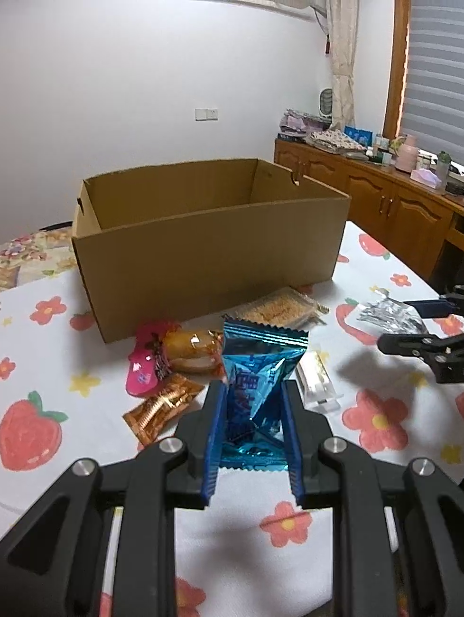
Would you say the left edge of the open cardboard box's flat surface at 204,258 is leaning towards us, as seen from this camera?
Yes
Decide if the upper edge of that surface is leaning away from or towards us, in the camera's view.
Towards
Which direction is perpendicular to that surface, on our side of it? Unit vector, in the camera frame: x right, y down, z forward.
x=0.43, y=0.61, z=-0.66
